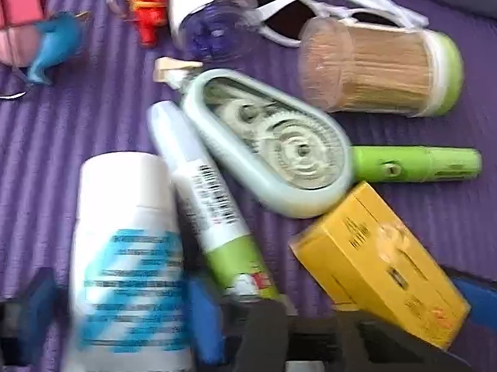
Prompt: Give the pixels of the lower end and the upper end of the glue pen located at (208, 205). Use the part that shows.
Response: (255, 309) and (157, 102)

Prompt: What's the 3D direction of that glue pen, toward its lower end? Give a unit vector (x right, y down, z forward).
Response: (0.45, 0.84, -0.32)

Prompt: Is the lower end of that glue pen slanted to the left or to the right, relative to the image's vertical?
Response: right

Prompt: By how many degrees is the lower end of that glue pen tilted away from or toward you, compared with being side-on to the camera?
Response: 20 degrees toward

